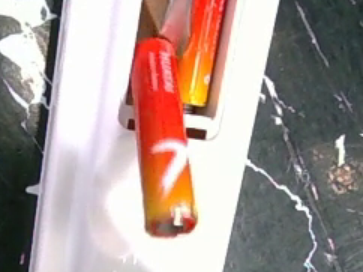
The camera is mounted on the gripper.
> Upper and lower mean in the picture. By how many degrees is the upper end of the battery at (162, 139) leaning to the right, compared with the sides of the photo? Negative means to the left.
-8
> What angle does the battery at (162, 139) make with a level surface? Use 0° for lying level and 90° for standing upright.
43°
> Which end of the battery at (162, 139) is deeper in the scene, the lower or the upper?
upper
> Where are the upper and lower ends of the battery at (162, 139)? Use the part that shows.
(148, 37) and (175, 236)
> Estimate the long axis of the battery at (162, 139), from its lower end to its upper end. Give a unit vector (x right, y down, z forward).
[-0.13, -0.79, 0.60]
